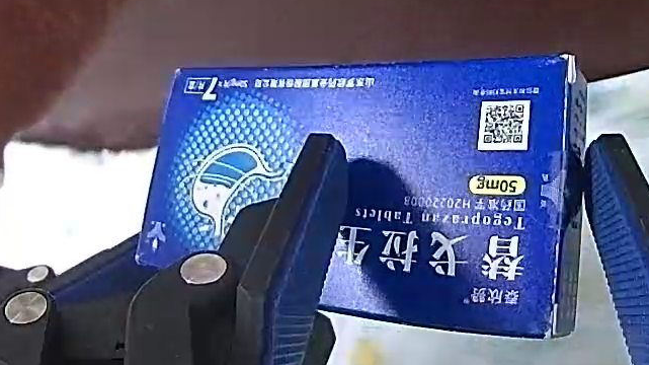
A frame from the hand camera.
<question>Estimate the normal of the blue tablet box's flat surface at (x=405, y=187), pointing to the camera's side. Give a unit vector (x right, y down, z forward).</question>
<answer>[-0.49, -0.17, -0.85]</answer>
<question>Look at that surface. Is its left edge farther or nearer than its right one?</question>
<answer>farther</answer>
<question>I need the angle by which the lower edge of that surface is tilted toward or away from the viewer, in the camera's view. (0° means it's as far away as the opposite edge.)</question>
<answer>10° toward</answer>
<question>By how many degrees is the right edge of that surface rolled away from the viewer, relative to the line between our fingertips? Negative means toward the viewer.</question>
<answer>-18</answer>
